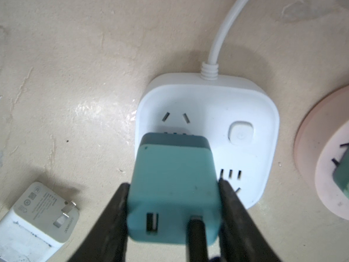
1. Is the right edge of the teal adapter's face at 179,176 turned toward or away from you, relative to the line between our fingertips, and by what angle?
2 degrees away.
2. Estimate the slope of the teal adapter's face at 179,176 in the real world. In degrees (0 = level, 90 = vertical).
89 degrees.
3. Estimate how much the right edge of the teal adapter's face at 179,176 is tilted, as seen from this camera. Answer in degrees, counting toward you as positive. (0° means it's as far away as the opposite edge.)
-4
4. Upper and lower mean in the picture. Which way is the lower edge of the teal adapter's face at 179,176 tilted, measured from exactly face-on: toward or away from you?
Toward.
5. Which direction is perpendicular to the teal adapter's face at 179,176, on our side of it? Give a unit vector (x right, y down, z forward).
(0.04, -0.84, -0.54)
